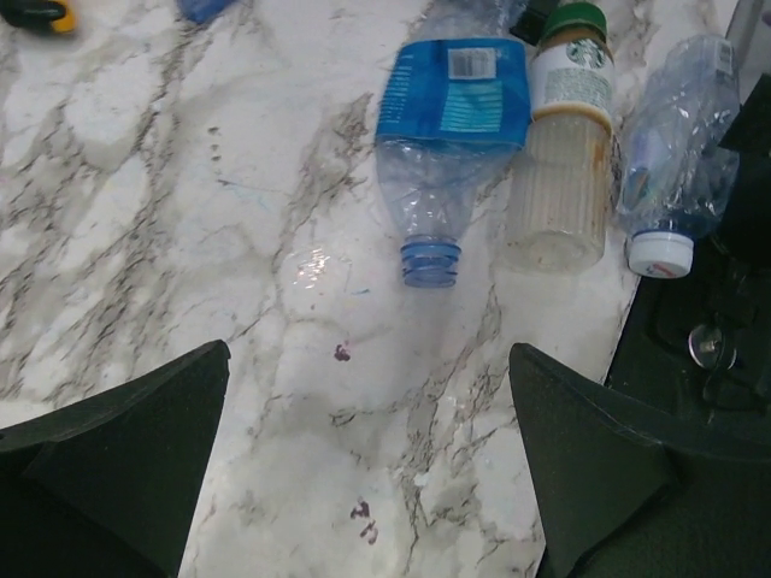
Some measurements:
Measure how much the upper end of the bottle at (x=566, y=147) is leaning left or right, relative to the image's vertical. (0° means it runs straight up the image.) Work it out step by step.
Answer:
Ends: upper (x=580, y=2); lower (x=554, y=272)
Result: Right by 6 degrees.
